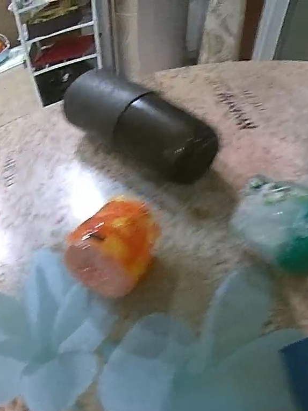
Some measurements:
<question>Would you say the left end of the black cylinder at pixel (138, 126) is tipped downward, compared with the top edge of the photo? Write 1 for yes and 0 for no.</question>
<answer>0</answer>
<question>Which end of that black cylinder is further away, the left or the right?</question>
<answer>left</answer>
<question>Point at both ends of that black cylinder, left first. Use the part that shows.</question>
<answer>(65, 92) and (209, 167)</answer>
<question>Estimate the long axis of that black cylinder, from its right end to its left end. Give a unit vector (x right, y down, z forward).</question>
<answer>[-0.76, -0.53, 0.37]</answer>
